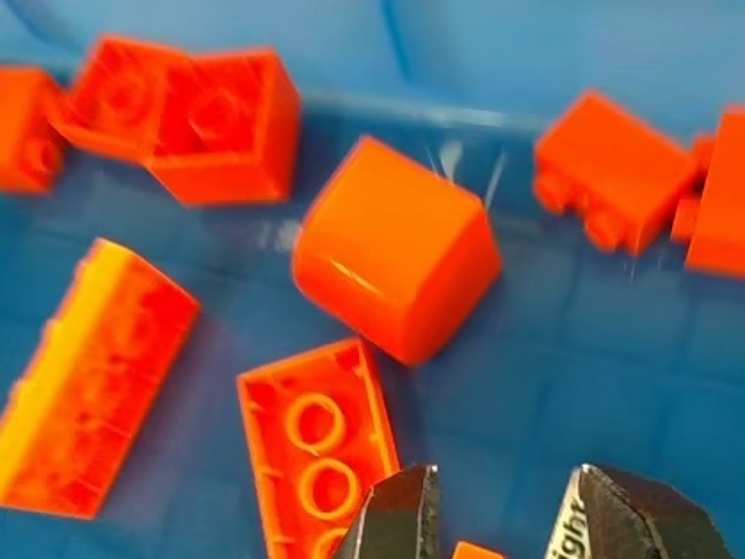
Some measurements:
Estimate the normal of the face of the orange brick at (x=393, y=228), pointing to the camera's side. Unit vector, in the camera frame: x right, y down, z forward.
[-0.26, -0.37, -0.89]
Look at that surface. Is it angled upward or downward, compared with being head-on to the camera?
Up
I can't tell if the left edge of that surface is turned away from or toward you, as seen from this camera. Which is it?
Away
